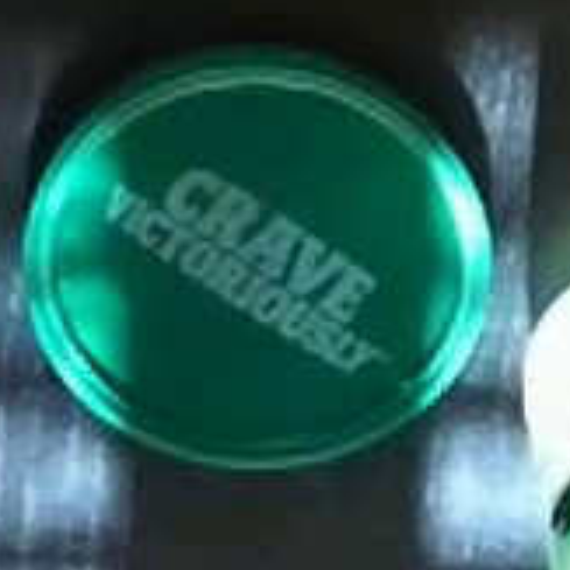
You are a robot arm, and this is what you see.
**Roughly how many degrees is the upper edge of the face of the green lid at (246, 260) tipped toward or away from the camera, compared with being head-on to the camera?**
29 degrees toward the camera

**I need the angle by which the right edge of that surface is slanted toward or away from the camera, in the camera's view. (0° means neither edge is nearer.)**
3 degrees toward the camera

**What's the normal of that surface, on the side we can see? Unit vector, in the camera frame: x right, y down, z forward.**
(-0.03, 0.49, -0.87)

